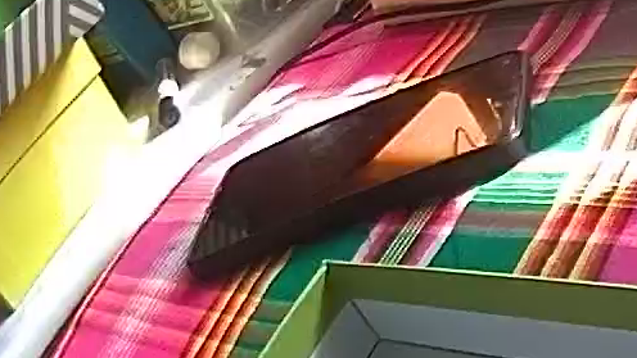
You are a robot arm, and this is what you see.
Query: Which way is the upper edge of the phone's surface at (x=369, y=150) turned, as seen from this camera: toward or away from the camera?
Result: away from the camera
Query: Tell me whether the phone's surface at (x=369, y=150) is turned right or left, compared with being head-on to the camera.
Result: left
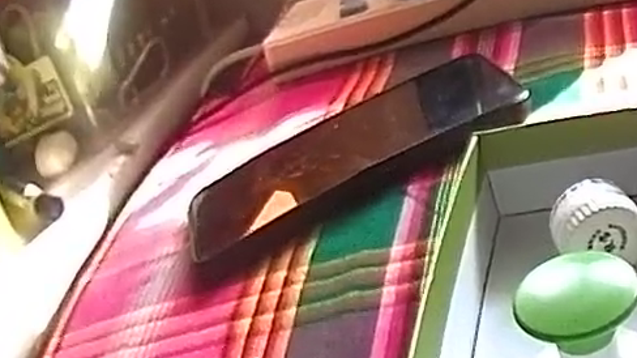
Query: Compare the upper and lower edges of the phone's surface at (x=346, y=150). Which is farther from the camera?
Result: the upper edge
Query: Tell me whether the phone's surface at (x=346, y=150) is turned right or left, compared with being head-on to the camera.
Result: left
